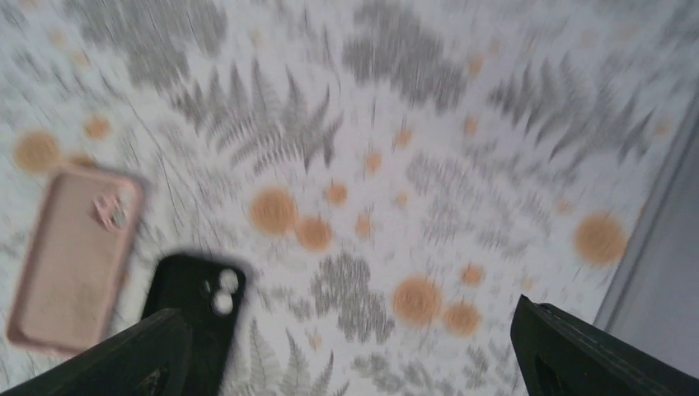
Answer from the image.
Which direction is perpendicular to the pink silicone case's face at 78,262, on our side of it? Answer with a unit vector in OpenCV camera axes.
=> x=0.02, y=-0.11, z=-0.99
